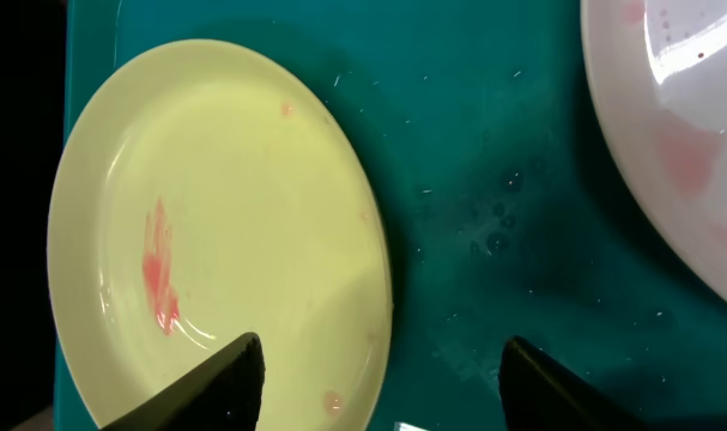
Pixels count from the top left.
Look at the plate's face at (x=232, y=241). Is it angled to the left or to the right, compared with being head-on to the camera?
left
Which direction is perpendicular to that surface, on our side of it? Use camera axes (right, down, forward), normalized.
[-0.44, 0.04, -0.90]
